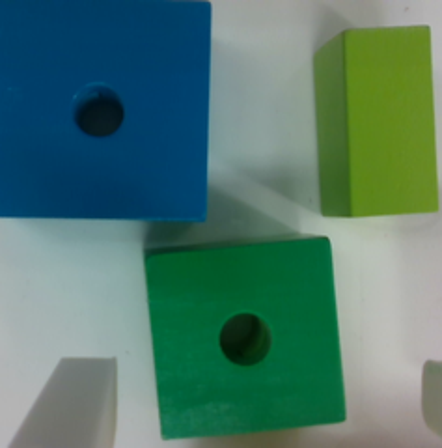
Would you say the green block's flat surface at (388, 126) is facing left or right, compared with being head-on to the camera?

right

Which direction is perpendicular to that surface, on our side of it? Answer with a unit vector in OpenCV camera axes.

x=0.13, y=0.04, z=-0.99

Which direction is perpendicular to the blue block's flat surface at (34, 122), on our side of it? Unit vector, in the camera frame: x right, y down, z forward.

x=0.15, y=0.04, z=-0.99

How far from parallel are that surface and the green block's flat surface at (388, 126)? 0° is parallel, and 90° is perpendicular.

1°

